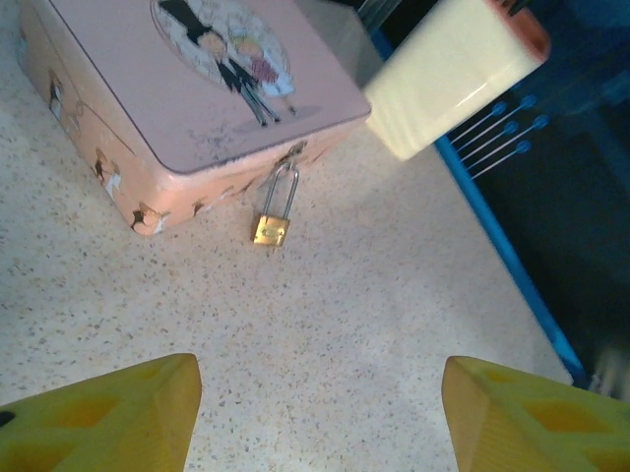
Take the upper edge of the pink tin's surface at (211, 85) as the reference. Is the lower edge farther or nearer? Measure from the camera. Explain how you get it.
Normal (right, down, forward): [0.56, -0.41, -0.72]
Result: Nearer.
